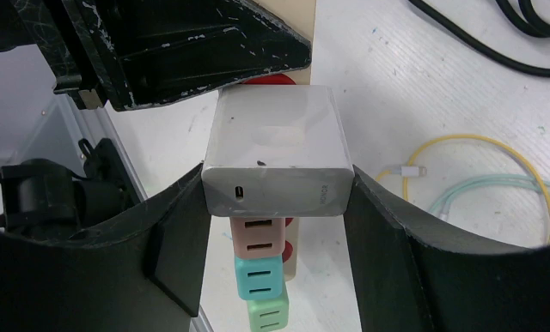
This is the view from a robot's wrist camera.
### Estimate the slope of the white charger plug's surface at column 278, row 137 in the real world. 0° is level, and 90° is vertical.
50°

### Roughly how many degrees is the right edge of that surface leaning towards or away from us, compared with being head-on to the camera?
2° away from us

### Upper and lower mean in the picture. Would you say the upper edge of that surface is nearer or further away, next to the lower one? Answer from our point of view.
further away

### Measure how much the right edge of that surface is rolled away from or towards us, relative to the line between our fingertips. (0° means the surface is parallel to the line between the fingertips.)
2° away from us

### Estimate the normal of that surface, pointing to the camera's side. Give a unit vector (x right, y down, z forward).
(0.01, -0.66, -0.75)

